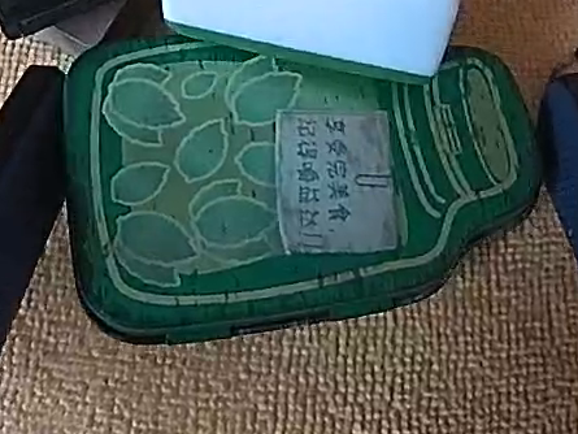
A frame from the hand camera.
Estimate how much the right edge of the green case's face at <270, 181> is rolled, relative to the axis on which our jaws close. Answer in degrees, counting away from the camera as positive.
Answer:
5
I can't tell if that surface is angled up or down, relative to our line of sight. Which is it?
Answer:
Up
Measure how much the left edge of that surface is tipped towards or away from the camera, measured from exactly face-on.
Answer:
4 degrees towards
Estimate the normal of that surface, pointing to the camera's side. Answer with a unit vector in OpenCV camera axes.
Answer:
[0.09, -0.20, -0.98]
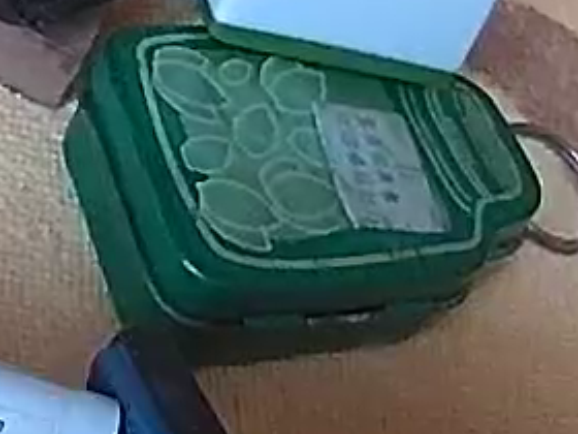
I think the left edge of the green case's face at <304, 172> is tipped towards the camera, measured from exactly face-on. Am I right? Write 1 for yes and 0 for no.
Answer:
1
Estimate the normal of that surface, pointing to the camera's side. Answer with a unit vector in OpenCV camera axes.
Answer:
[0.45, -0.58, -0.68]
